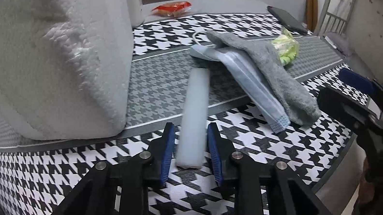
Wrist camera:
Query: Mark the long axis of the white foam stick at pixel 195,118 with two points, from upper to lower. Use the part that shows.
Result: 199,68 and 190,167
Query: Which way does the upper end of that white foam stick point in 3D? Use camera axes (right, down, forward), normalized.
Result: x=0.09, y=-0.84, z=0.54
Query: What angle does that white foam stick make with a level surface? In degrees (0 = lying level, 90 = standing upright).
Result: 1 degree.
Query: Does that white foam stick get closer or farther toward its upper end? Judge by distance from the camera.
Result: Farther.
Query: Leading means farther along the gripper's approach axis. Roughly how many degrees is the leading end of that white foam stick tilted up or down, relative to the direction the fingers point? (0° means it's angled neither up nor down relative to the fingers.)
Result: 35 degrees up.
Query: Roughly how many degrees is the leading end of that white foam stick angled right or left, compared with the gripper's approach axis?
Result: 7 degrees right.
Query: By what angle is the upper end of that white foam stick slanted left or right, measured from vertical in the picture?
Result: 5 degrees right.
